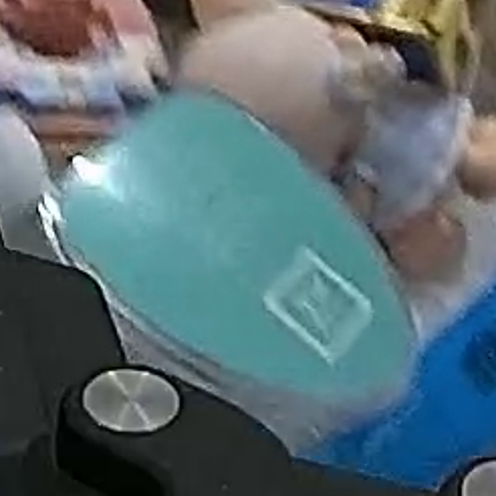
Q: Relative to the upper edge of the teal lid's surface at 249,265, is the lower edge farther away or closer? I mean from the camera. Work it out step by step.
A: Normal (right, down, forward): x=0.42, y=-0.50, z=-0.76
Result: closer
